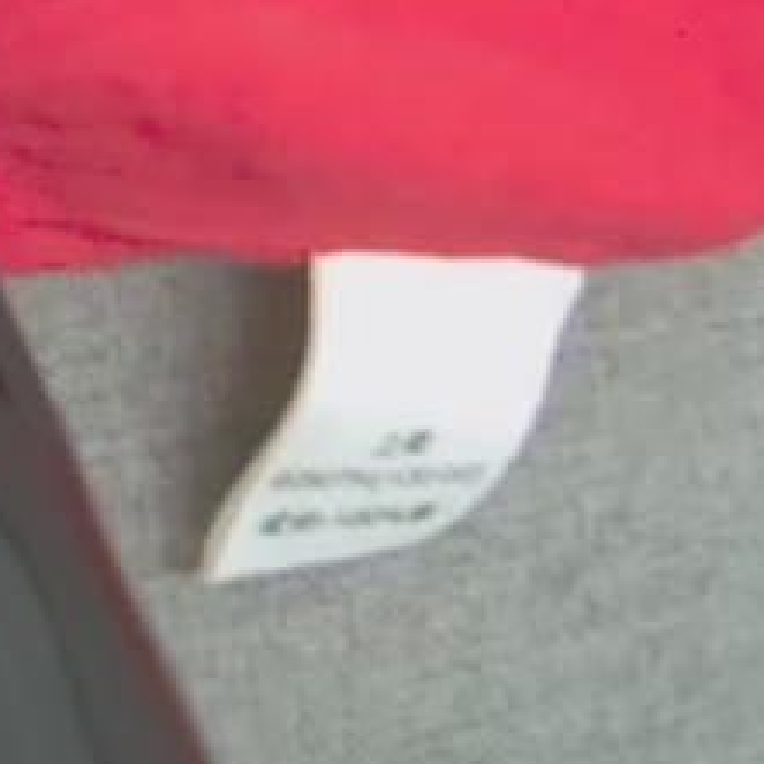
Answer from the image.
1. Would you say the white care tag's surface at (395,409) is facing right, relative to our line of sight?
yes
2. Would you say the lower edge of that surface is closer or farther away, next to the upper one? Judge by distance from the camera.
farther away
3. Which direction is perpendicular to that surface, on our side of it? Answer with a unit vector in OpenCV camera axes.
[0.55, 0.52, -0.65]
